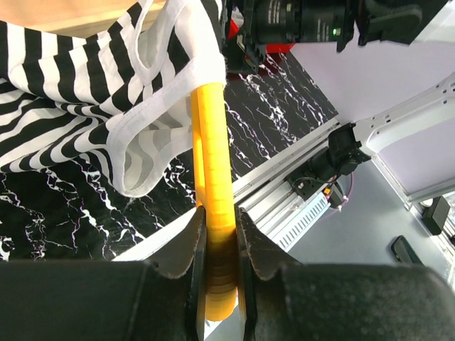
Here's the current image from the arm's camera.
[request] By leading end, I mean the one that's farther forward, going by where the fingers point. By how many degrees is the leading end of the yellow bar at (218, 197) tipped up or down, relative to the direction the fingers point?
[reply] up by 44°
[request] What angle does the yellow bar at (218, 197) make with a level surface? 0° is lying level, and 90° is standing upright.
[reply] 26°
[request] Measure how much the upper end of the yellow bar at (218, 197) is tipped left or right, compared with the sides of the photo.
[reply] left by 3°
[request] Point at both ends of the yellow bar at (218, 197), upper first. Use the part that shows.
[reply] (211, 83) and (225, 319)
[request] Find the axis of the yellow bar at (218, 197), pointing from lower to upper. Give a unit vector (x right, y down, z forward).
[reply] (-0.06, -1.00, -0.05)
